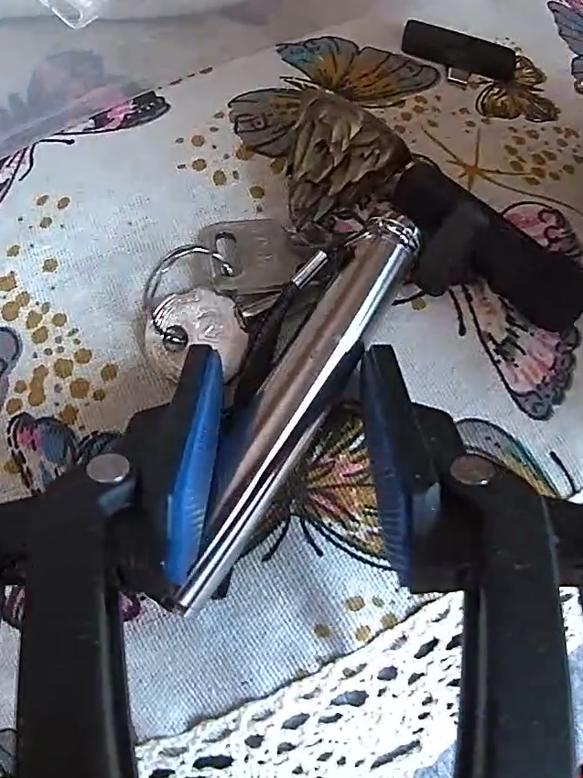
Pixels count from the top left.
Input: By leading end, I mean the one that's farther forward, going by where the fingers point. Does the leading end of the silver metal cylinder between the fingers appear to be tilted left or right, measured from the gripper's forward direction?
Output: right
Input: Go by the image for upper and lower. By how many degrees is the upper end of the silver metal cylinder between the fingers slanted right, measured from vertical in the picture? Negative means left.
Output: 29
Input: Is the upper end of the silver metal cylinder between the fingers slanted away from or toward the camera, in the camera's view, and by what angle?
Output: 17 degrees away from the camera
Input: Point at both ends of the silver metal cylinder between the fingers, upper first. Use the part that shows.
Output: (396,213) and (178,610)
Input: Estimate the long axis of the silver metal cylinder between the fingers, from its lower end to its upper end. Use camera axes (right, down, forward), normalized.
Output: x=0.46, y=-0.84, z=0.29
